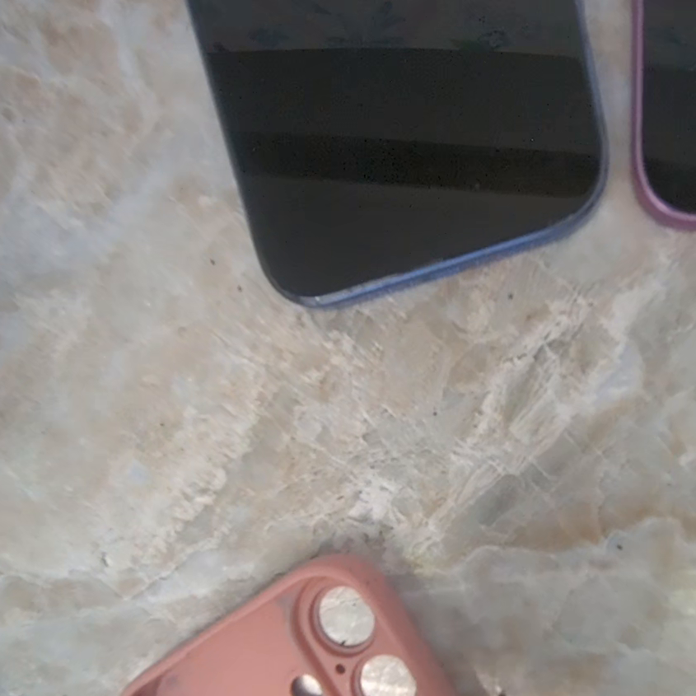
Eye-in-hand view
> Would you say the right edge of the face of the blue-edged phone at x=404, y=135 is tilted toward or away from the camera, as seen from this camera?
Toward
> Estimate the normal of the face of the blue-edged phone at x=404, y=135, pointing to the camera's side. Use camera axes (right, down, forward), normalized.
[-0.37, -0.06, -0.93]
